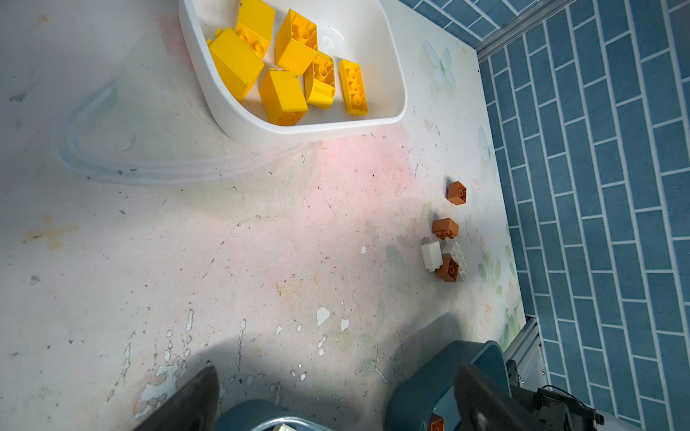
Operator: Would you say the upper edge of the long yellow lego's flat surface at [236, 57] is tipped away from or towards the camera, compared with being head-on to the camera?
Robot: away from the camera
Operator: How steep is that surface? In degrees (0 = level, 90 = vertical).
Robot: 2 deg
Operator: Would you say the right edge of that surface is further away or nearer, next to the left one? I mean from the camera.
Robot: further away
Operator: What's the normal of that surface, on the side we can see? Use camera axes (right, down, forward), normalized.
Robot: x=0.64, y=-0.14, z=-0.76
